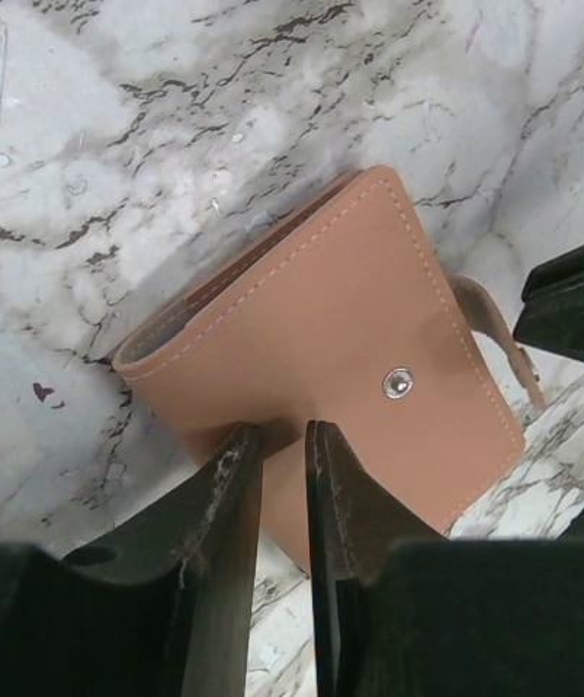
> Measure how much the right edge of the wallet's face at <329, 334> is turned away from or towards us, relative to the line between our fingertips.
Away from us by 27°.
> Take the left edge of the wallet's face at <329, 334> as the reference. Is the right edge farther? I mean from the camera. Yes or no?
Yes.
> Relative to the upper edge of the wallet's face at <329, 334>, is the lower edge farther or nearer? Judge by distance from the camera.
Farther.
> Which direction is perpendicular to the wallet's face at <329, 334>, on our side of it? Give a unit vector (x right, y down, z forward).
x=0.43, y=0.30, z=-0.85
